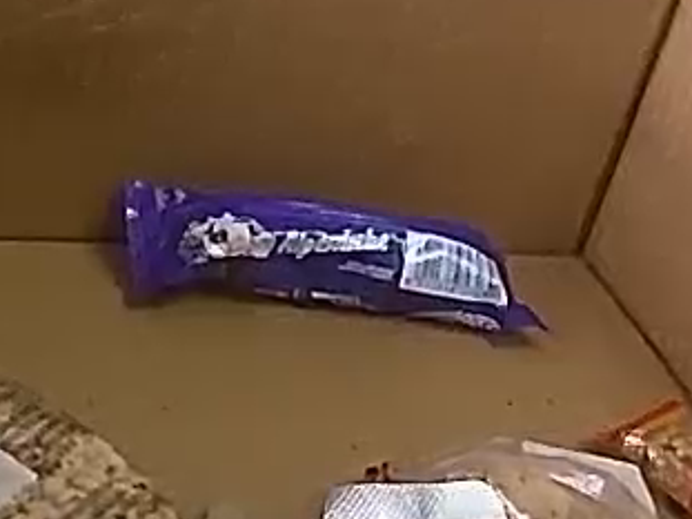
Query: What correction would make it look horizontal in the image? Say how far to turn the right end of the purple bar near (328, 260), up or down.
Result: Turn it up by 7 deg
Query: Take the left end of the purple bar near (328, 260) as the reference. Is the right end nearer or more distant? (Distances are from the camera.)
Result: More distant
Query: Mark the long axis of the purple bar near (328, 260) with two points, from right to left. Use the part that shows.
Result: (542, 289) and (114, 233)
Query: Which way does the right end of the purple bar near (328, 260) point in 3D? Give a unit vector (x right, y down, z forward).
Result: [0.97, 0.13, 0.20]
